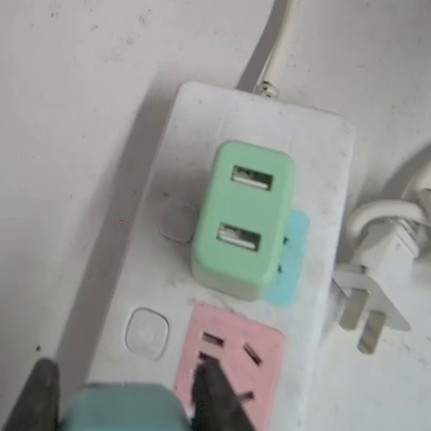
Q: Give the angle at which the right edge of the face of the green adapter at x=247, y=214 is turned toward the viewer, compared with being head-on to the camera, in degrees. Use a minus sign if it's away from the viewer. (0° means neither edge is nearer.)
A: -4
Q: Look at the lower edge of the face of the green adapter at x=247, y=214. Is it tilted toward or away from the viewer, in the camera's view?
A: toward the viewer
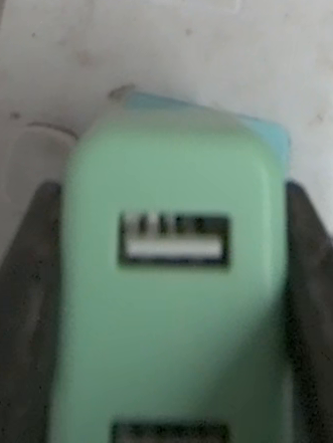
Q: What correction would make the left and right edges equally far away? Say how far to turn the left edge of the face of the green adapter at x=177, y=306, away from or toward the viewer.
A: turn it 1 deg away from the viewer
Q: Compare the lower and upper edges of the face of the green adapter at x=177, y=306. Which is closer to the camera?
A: the upper edge
